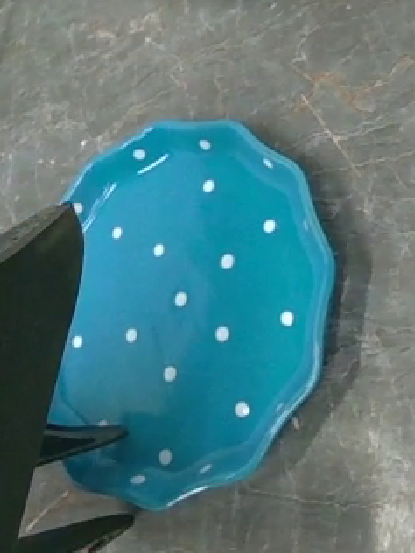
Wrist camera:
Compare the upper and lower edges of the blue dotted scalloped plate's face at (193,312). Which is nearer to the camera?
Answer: lower
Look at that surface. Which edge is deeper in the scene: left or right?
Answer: left
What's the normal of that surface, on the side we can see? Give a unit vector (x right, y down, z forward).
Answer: [-0.55, -0.18, -0.82]
